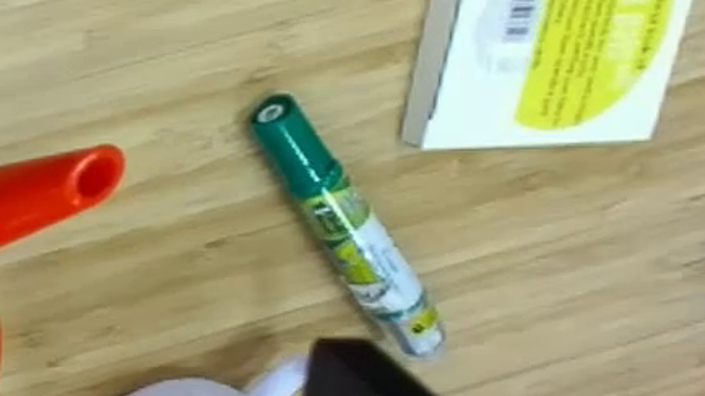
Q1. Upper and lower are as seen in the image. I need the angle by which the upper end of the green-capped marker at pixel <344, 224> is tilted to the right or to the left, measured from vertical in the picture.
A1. Left by 33°.

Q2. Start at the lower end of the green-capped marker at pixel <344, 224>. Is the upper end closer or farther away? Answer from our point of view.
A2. Closer.

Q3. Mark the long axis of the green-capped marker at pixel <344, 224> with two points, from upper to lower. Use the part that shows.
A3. <264, 99> and <429, 355>

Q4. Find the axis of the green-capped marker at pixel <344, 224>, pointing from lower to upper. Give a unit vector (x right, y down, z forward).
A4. (-0.40, -0.70, -0.58)

